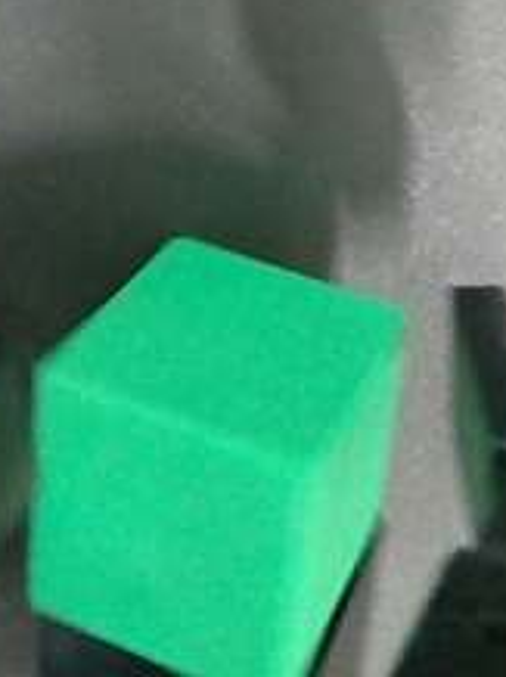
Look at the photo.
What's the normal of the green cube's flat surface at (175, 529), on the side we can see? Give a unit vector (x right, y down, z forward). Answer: (-0.35, 0.41, -0.84)
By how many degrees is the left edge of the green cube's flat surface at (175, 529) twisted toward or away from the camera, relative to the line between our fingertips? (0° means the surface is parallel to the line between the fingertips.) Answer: Away by 18 degrees.
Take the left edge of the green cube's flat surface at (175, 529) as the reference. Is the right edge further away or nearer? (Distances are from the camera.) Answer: Nearer.
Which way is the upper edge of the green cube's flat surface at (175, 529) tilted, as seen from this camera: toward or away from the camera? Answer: Toward.
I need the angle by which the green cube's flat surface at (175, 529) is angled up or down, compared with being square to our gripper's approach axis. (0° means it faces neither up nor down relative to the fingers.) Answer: Down by 2 degrees.
